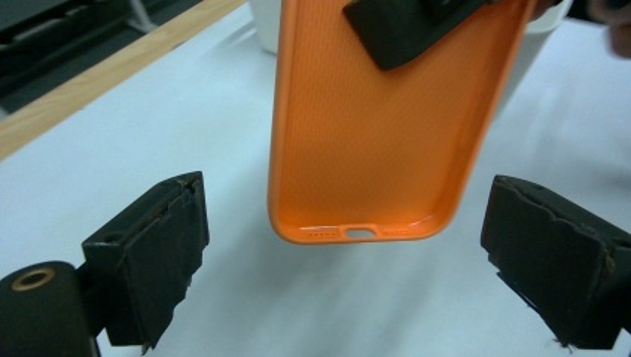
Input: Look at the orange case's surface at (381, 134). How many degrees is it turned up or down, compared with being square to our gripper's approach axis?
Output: 14° down
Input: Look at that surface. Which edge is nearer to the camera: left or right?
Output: left
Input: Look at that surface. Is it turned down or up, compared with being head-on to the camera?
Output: down
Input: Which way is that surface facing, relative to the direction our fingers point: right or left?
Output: right
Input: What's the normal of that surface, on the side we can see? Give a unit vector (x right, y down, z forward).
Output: (0.20, 0.51, -0.84)
